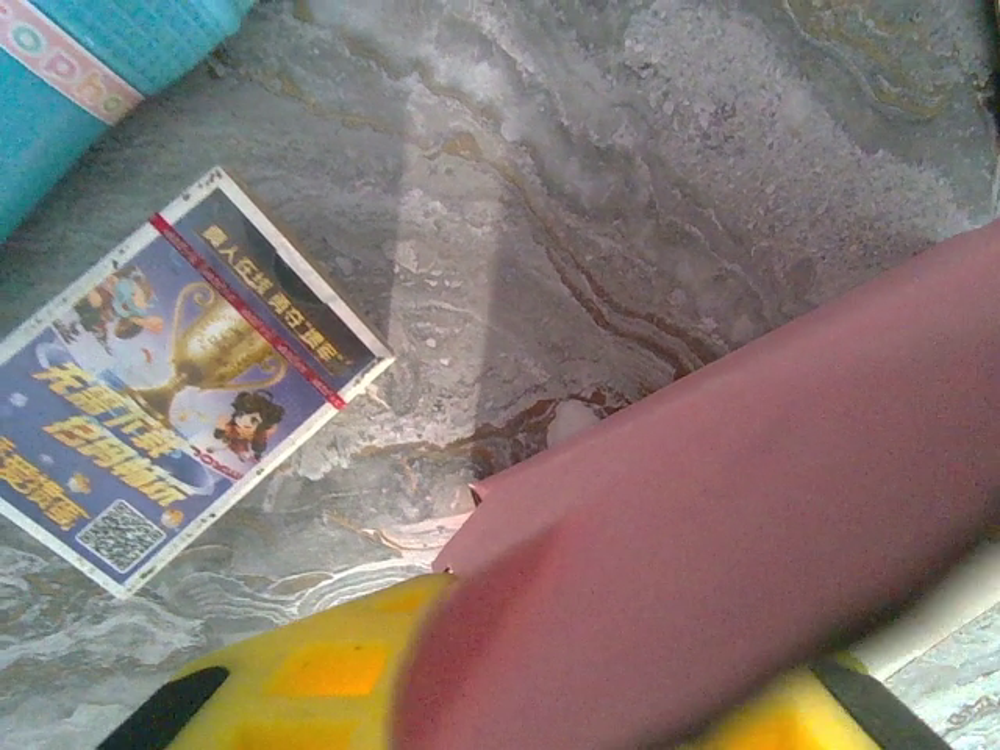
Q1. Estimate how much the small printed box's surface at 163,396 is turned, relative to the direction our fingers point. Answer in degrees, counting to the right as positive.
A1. 19

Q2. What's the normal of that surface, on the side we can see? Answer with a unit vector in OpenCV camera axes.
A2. (0.29, 0.19, -0.94)

